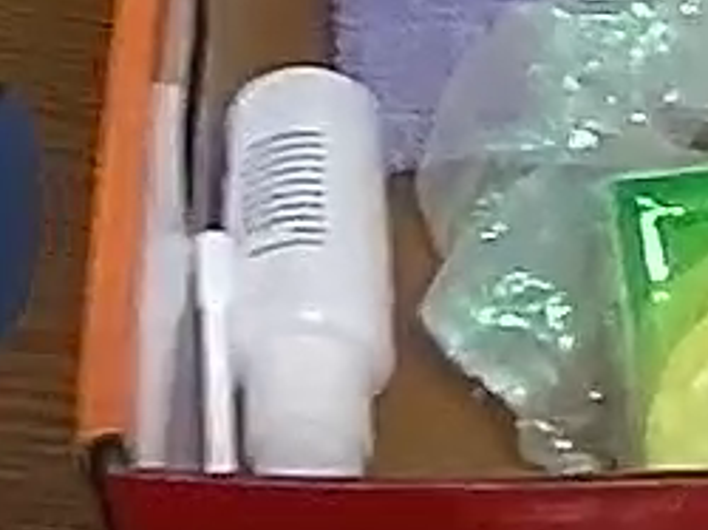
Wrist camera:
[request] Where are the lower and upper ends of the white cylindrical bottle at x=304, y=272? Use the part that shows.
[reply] x=310, y=477 and x=300, y=66
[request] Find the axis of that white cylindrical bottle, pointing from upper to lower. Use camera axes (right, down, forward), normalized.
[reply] [0.02, 0.84, -0.55]
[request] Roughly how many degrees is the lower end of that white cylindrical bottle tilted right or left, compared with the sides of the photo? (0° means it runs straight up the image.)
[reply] 1° right
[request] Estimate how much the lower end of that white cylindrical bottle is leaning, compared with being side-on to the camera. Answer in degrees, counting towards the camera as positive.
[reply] 33
